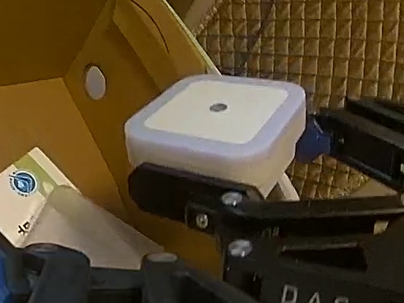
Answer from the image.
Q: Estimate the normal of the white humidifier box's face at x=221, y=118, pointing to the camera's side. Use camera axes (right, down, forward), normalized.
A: [-0.08, -0.86, -0.50]
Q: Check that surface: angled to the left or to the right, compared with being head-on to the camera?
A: To the left
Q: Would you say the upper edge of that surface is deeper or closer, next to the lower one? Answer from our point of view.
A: Deeper
